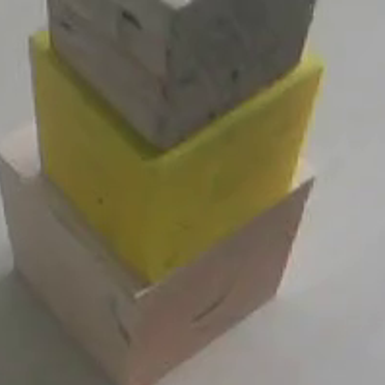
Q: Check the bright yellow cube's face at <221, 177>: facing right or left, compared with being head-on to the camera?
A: right
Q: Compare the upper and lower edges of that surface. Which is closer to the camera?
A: the upper edge
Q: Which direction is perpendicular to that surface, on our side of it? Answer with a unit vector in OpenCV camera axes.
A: x=0.64, y=0.64, z=-0.43
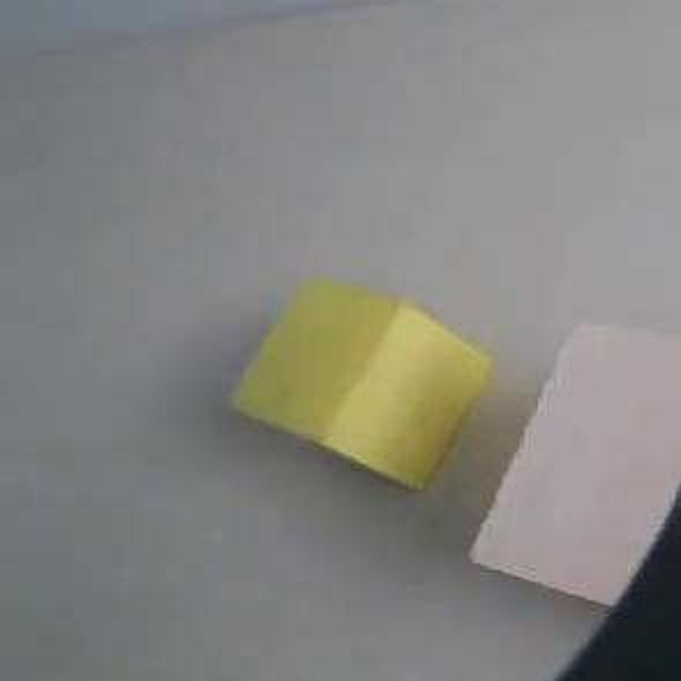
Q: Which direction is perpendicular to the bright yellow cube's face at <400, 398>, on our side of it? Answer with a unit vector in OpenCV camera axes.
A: x=0.61, y=0.22, z=-0.76
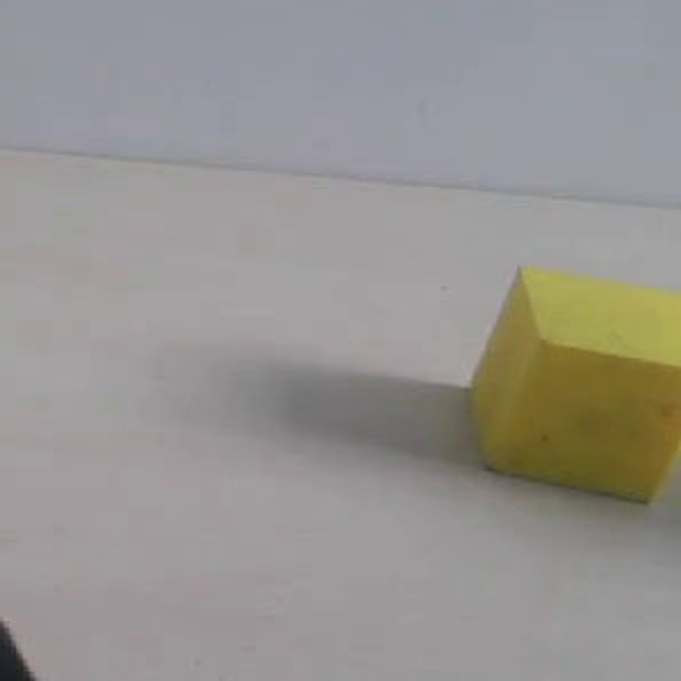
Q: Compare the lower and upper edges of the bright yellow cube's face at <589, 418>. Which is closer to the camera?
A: the upper edge
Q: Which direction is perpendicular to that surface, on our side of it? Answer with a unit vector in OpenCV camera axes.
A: x=0.01, y=0.50, z=-0.87
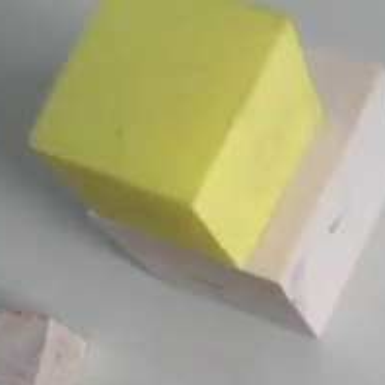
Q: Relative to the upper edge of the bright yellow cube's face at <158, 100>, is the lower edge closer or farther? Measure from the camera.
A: closer
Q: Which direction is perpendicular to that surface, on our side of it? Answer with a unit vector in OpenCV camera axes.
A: x=-0.31, y=-0.39, z=-0.87
